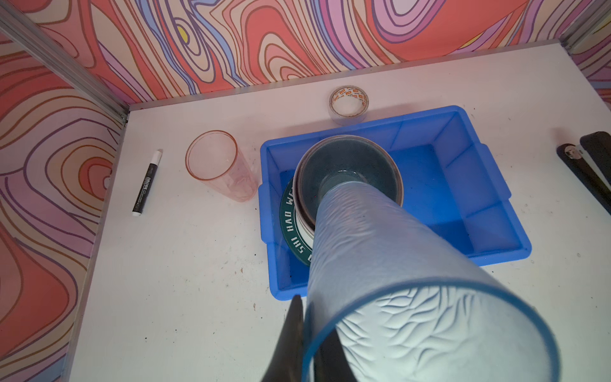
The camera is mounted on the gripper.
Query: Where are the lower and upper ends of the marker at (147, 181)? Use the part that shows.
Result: (135, 216) and (159, 149)
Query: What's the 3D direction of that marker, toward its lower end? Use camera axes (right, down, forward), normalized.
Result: [-0.08, 0.93, -0.35]
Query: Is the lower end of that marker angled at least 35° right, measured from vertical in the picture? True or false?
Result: False.
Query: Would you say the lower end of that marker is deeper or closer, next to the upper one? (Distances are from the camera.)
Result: Closer.
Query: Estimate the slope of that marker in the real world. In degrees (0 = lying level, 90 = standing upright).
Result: 1°.
